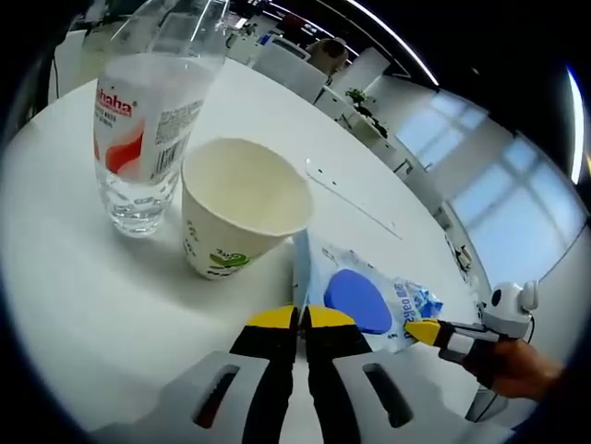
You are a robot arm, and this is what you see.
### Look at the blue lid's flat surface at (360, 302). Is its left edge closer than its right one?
yes

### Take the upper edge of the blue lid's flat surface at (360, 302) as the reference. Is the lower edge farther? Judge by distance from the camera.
no

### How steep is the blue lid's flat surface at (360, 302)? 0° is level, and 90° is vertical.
0°

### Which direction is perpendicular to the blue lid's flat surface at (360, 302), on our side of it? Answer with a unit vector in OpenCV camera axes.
x=0.56, y=-0.55, z=-0.62

